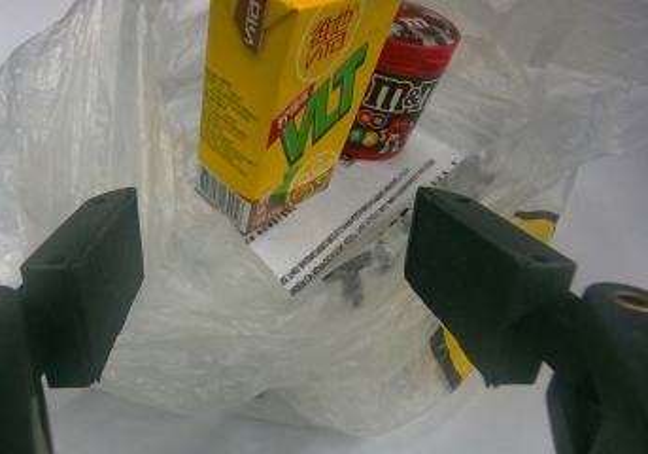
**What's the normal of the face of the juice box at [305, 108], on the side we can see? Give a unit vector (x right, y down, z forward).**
[0.72, 0.62, -0.31]

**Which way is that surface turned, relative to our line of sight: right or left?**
Right.

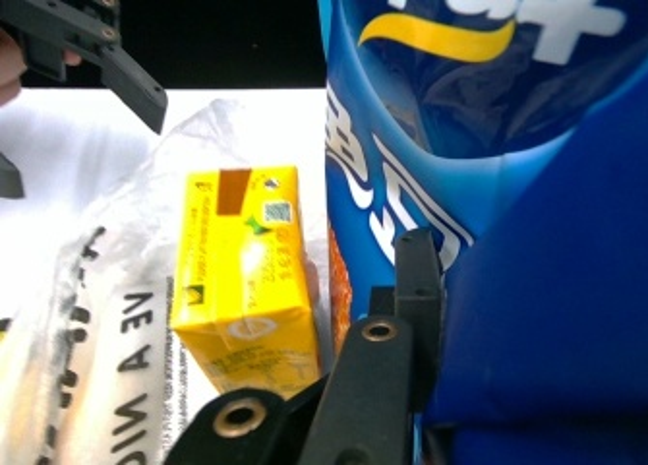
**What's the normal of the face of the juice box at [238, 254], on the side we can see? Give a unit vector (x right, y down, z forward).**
[-0.05, -0.58, -0.81]

